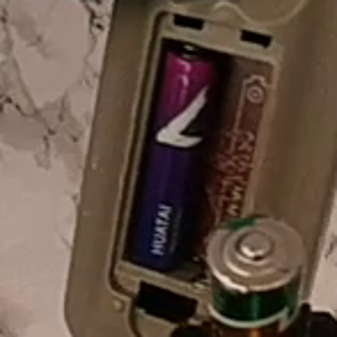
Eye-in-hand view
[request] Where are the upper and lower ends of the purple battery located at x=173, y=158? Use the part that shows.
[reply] x=194, y=48 and x=151, y=269
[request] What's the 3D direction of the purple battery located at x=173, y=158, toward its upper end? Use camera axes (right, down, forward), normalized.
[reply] (0.18, -0.94, -0.29)
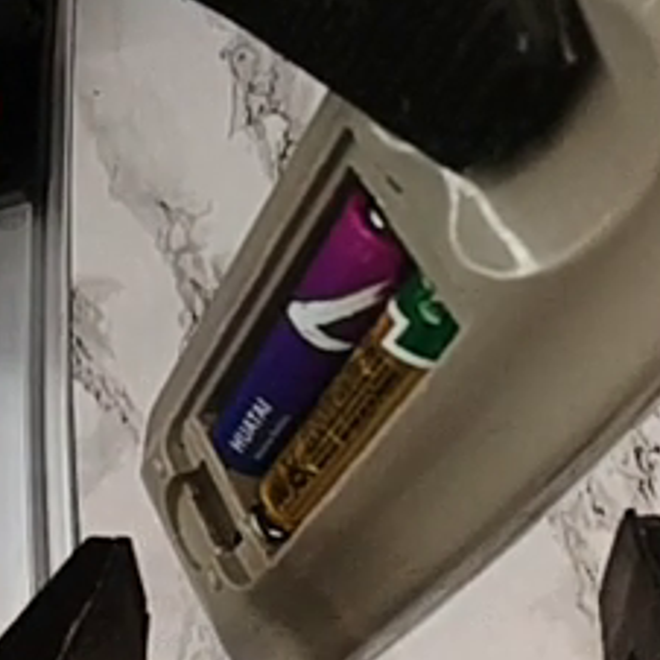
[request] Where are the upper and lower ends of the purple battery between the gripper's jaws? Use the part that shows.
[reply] x=391, y=210 and x=231, y=467
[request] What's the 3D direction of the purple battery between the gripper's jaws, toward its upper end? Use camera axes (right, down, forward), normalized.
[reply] (0.40, -0.64, -0.66)
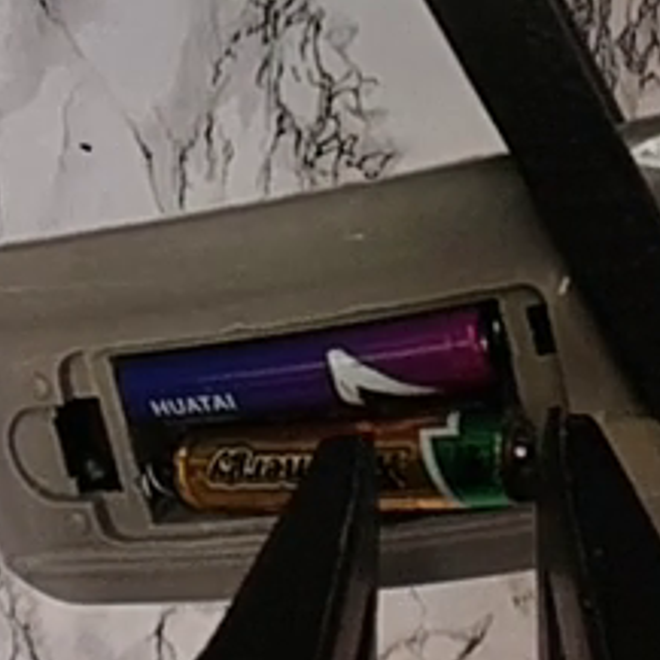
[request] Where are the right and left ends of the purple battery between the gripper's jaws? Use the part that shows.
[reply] x=499, y=347 and x=118, y=393
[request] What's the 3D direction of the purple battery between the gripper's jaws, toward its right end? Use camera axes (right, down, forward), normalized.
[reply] (0.95, -0.14, -0.29)
